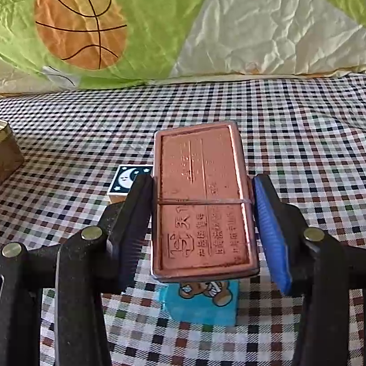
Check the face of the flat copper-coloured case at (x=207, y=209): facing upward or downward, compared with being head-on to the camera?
up
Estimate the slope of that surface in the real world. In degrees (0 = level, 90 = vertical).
20 degrees
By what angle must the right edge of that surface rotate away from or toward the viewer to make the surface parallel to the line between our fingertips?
turn it 6 degrees away from the viewer
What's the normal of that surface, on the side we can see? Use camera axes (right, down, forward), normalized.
[-0.15, -0.46, -0.88]
